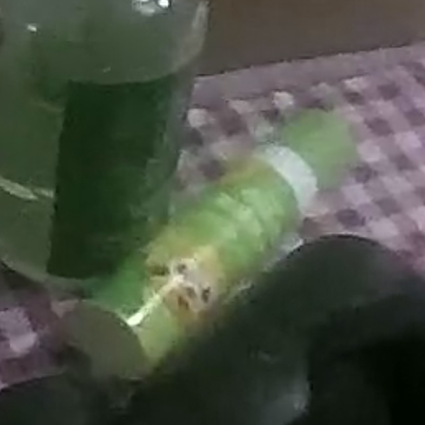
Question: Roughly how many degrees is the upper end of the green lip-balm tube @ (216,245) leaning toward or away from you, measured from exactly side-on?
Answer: 38° away

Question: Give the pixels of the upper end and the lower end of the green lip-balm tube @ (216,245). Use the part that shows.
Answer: (342,116) and (91,374)

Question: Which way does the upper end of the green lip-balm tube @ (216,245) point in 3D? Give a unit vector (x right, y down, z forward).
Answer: (0.56, -0.56, 0.62)

